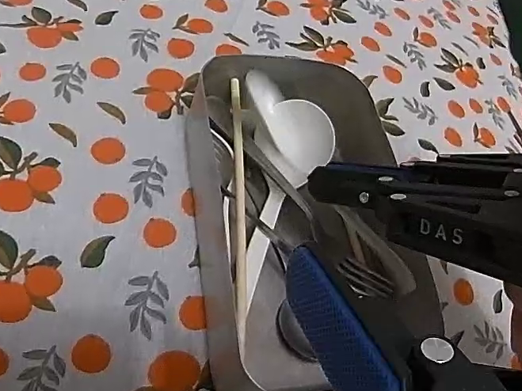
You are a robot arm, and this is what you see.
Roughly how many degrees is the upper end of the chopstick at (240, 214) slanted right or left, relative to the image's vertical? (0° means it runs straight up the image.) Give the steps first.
Ends: upper (234, 78); lower (239, 349)
Result: 1° left

